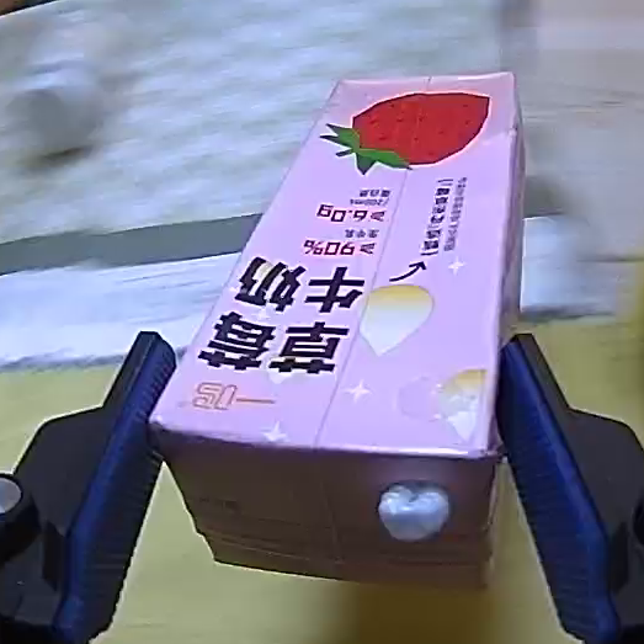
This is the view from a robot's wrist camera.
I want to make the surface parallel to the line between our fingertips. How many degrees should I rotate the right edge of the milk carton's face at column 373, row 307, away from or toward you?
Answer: Turn it away from me by 6 degrees
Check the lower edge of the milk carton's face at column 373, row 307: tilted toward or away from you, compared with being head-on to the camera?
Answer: Toward
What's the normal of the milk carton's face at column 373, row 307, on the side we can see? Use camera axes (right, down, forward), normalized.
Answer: x=-0.11, y=-0.73, z=-0.68
